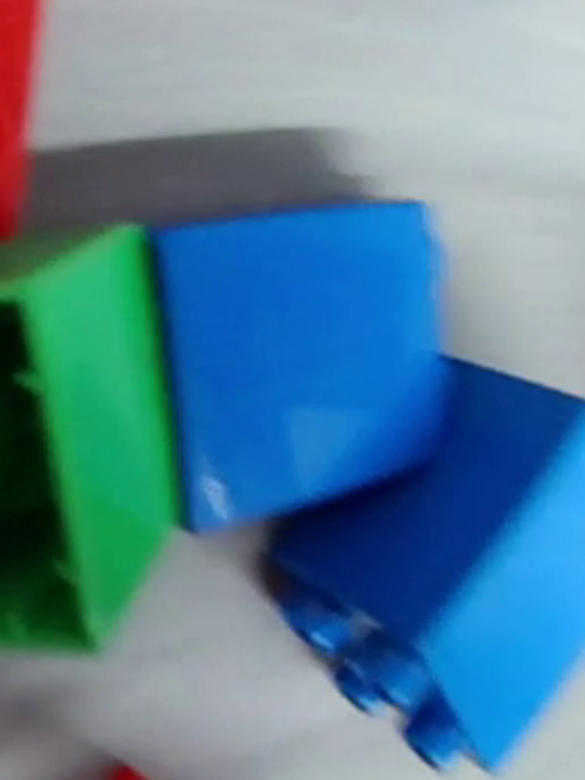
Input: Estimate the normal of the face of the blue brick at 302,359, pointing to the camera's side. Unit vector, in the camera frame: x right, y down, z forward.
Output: x=0.60, y=0.16, z=-0.78
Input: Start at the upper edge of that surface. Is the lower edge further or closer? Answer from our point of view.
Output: further
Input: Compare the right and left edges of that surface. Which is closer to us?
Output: left
